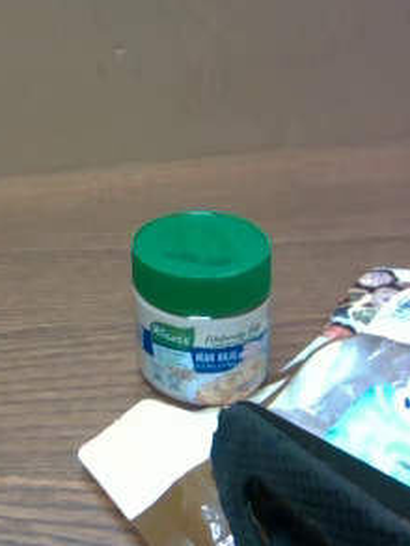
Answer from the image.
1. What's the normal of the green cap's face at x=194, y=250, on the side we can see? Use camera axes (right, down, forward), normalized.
[0.00, -0.79, -0.62]
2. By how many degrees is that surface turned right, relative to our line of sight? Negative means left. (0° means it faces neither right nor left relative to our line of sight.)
-1
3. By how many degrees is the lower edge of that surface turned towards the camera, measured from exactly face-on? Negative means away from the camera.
54
